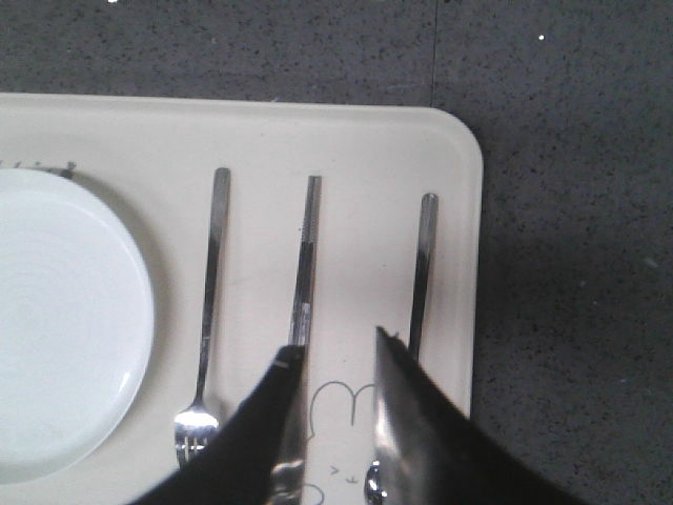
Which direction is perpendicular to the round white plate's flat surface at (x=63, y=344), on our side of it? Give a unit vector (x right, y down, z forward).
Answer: [-0.11, -0.09, -0.99]
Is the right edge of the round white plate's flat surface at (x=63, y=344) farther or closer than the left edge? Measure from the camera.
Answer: closer
